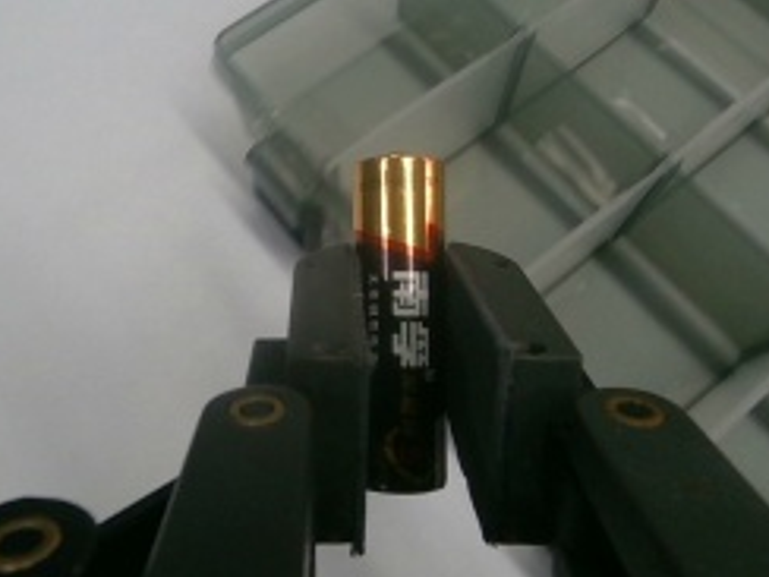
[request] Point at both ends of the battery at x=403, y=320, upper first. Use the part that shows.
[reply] x=399, y=155 and x=407, y=490
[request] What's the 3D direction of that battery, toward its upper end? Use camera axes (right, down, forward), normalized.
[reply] [-0.02, -1.00, 0.05]
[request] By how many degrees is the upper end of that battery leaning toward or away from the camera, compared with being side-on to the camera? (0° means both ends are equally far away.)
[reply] 0 degrees
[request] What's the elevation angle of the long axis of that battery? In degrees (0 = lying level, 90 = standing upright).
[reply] 16 degrees
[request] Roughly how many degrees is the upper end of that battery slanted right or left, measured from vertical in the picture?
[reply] left by 1 degree
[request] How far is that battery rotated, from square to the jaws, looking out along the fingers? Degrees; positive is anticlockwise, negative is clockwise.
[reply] 1
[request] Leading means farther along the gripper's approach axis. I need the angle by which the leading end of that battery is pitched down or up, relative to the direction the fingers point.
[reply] up by 68 degrees
